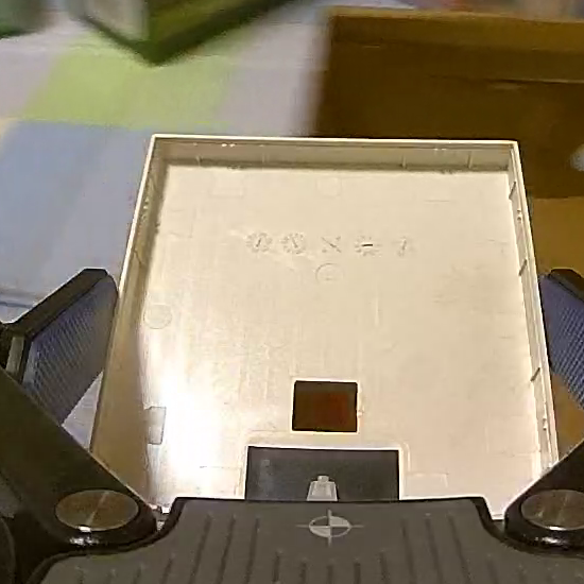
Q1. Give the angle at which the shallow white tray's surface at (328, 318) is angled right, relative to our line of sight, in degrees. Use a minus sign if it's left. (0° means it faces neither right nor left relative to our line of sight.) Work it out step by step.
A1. Normal (right, down, forward): x=-0.04, y=-0.47, z=-0.88
Result: 0

